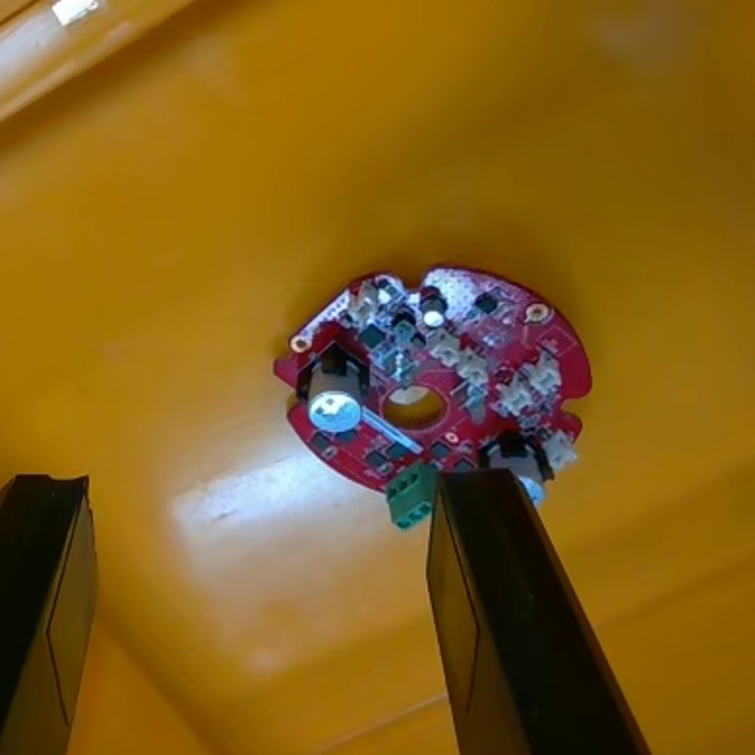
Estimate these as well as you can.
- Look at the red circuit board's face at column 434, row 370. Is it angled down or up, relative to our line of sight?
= Down.
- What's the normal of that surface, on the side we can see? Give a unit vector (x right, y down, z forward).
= [0.02, 0.66, -0.75]
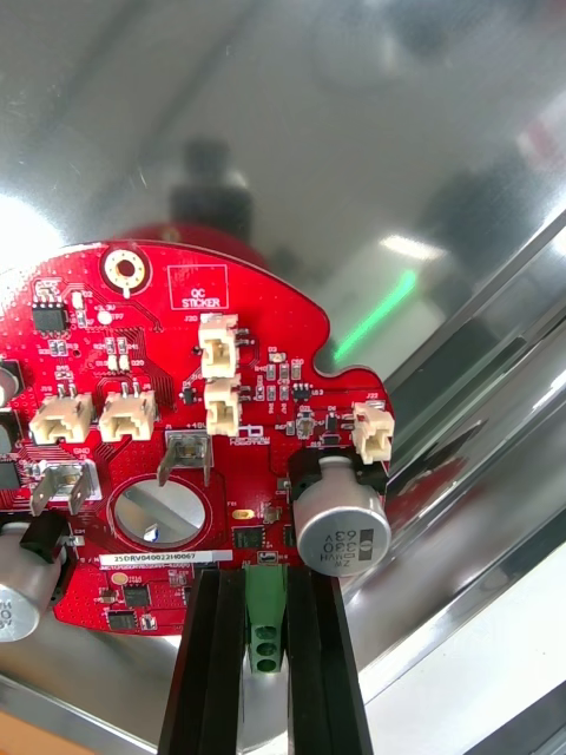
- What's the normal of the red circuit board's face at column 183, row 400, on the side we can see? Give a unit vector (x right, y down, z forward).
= [0.09, 0.37, -0.92]
